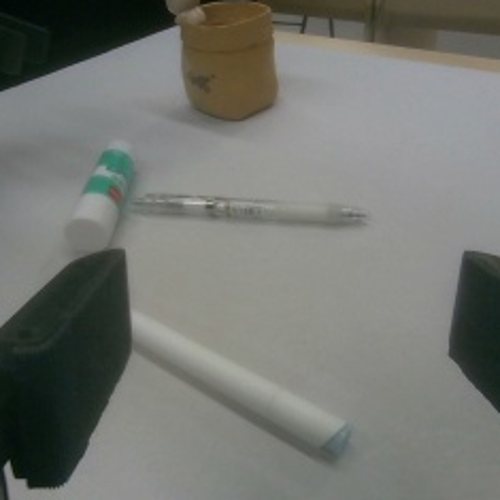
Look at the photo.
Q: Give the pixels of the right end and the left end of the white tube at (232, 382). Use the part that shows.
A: (345, 444) and (125, 323)
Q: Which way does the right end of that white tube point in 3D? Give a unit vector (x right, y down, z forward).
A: x=0.80, y=0.27, z=-0.53
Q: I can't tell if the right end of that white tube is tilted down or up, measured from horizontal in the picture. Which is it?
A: Down
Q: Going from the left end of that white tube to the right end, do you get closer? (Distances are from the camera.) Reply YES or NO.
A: YES
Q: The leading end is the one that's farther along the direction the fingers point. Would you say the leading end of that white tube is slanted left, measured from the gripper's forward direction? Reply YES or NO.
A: YES
